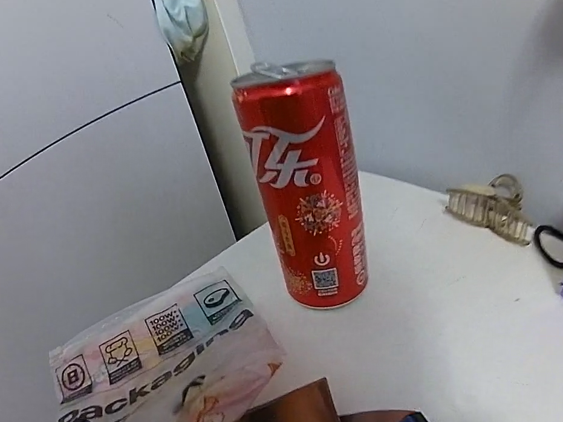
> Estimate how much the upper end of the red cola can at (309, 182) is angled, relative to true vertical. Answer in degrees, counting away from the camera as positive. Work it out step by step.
Ends: upper (281, 60); lower (330, 308)
Axis, lower to upper (right, down, forward): x=-0.20, y=-0.86, z=-0.47
Up: x=-0.21, y=-0.86, z=-0.47
Result: 0
